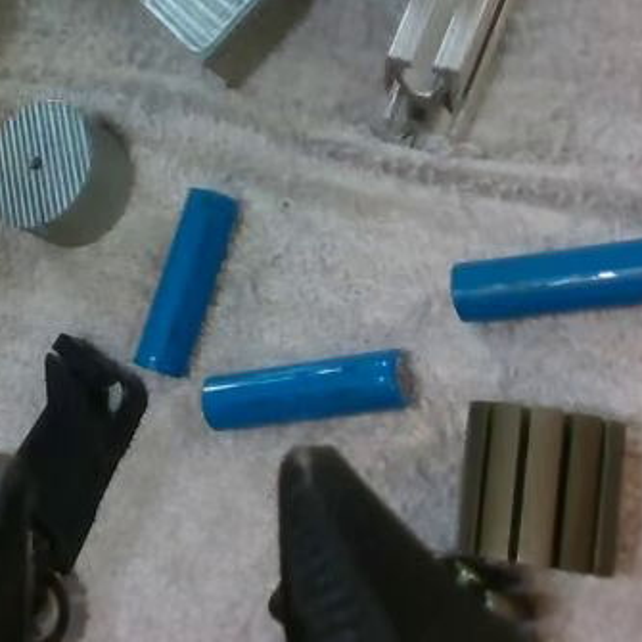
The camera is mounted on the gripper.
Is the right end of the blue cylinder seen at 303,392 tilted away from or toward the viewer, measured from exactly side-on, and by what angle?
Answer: 21 degrees toward
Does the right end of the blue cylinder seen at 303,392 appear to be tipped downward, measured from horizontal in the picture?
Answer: no
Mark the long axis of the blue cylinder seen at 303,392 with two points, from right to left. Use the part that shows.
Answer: 407,376 and 203,408
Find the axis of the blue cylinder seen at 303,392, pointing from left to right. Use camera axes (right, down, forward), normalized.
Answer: (0.92, -0.19, -0.34)
